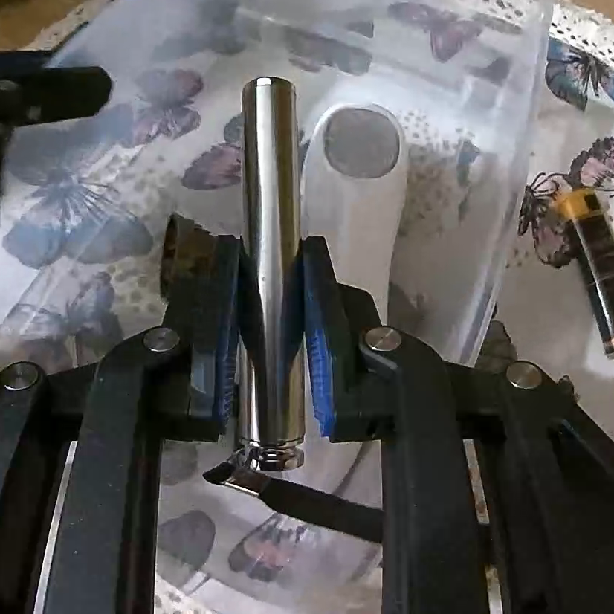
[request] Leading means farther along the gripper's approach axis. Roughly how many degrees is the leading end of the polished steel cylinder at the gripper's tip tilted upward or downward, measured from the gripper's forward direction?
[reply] Up by 52 degrees.
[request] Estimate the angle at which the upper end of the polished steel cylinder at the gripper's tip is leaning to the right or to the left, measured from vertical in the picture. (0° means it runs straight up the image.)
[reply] 0 degrees.
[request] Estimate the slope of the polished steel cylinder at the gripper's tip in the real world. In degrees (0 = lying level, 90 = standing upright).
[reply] 15 degrees.
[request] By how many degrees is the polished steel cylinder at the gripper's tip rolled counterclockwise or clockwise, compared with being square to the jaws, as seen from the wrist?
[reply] 0 degrees.
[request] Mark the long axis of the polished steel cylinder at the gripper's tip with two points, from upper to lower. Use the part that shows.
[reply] (272, 77) and (271, 470)
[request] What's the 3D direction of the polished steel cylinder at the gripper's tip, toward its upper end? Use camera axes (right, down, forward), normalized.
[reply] (-0.01, -1.00, 0.04)
